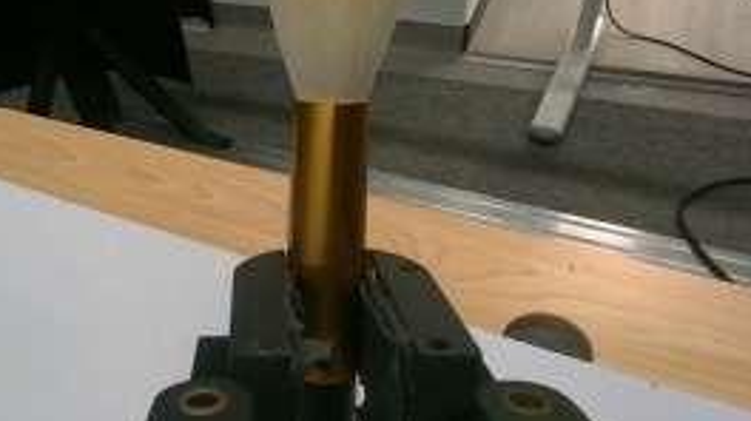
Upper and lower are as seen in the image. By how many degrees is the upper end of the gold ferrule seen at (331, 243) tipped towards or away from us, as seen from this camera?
towards us by 10 degrees
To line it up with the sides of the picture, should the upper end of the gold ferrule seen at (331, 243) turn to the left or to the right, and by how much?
turn it to the right by 2 degrees
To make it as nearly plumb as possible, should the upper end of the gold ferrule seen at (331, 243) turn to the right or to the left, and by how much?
turn it to the left by 5 degrees
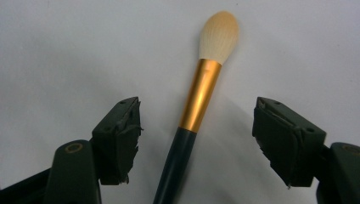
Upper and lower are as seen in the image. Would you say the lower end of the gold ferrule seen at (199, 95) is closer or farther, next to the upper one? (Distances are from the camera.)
closer
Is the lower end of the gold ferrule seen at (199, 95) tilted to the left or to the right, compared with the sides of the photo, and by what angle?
to the left by 17 degrees
